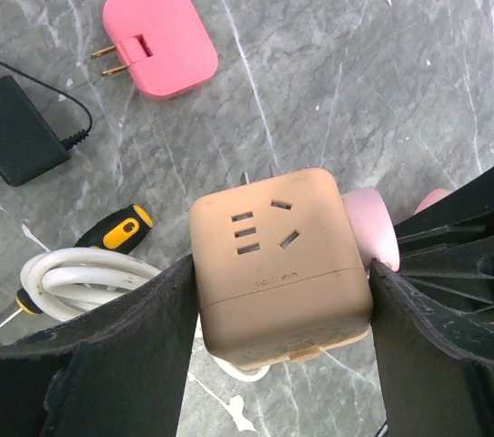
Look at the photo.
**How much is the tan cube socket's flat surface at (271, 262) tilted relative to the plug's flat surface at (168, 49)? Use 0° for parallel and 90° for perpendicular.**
38°

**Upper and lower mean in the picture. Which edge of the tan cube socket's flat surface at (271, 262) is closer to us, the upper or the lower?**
Lower

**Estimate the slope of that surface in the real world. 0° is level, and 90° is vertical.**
38°

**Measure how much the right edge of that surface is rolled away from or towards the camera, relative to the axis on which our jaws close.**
Towards by 4°

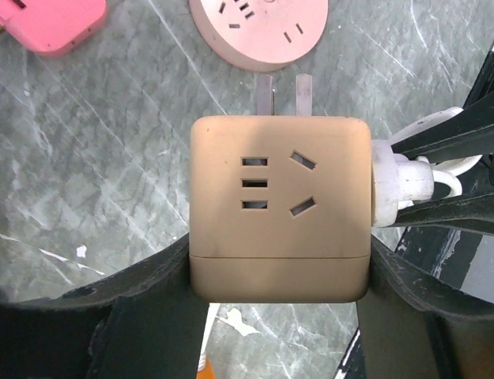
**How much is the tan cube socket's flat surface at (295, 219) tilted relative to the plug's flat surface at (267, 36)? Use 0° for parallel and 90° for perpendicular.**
24°

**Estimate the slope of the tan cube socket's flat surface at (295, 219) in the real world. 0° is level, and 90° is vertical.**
25°

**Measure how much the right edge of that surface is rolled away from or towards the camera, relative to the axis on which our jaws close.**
Away by 3°

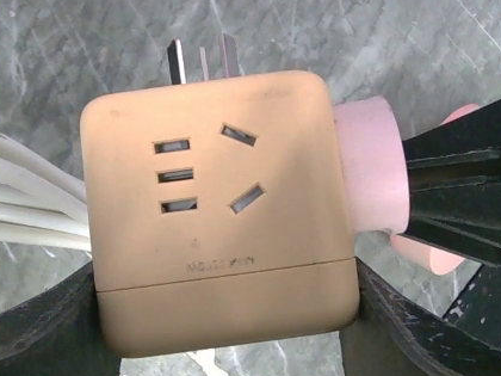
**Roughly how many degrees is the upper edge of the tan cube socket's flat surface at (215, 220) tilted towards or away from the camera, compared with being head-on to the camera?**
Away by 3°

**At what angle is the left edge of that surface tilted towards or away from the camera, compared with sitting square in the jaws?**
Towards by 1°

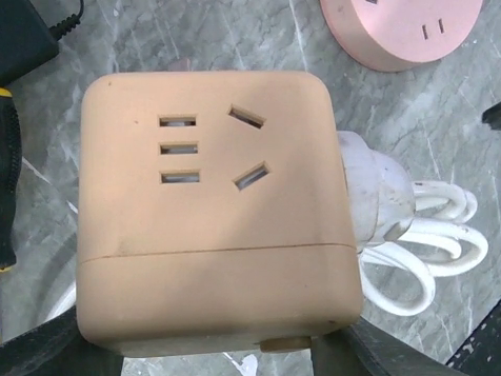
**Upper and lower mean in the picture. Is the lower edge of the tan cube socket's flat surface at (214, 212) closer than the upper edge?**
Yes

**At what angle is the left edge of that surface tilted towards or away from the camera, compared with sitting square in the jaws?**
Towards by 5°

